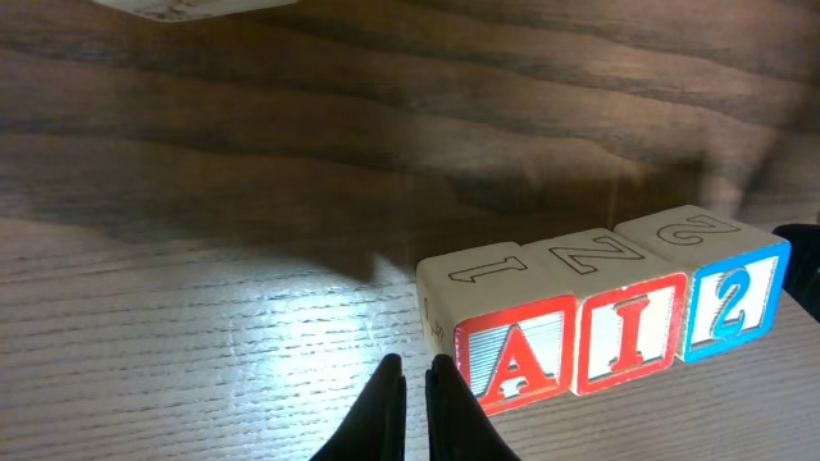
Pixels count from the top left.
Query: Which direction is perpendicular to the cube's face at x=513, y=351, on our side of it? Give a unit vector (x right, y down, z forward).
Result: (0.22, 0.32, -0.92)
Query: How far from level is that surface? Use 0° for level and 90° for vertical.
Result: 3 degrees.
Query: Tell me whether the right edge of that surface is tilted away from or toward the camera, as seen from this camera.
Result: Away.
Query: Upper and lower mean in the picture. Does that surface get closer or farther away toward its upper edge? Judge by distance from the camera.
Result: Closer.
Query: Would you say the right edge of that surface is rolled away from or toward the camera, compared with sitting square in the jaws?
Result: Away.
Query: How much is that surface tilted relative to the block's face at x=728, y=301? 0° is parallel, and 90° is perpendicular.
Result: 2 degrees.
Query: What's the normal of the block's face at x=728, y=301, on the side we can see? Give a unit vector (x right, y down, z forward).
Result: (0.25, 0.32, -0.91)
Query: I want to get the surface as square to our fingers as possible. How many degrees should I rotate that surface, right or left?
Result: Turn it left by 15 degrees.
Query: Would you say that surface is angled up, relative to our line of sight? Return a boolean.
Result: False
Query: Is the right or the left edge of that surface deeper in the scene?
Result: Right.
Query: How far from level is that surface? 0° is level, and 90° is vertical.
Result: 2 degrees.
